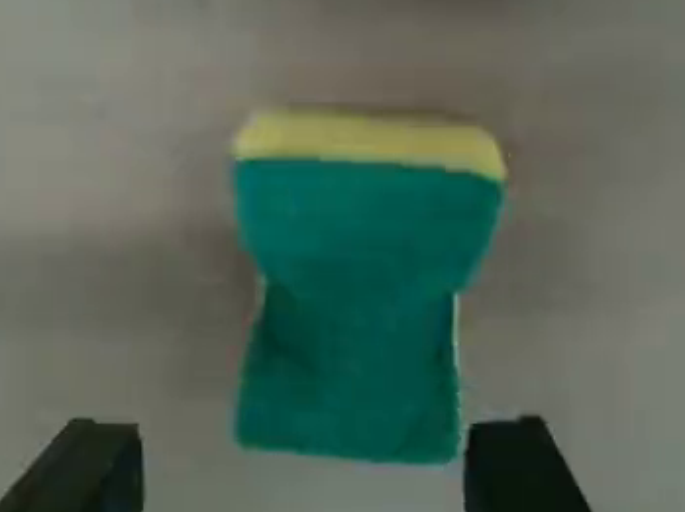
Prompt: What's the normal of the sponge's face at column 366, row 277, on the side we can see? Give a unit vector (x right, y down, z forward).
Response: [-0.09, 0.53, -0.85]

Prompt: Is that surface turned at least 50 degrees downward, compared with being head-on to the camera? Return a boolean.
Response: false

